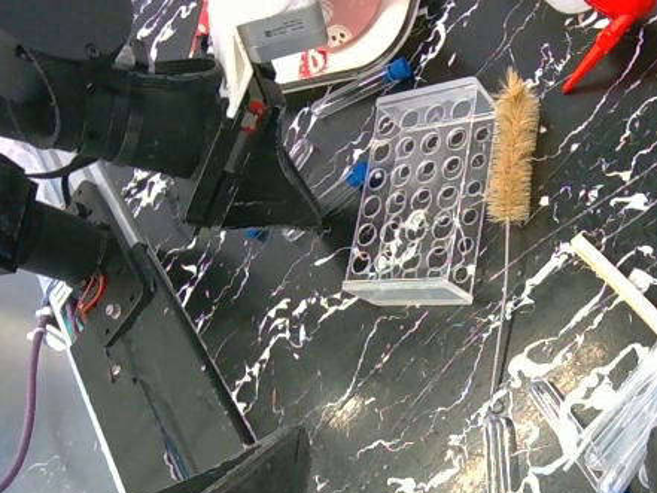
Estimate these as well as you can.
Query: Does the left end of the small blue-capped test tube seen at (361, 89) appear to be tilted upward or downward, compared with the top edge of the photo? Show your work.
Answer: Ends: left (311, 112); right (410, 66)
Result: downward
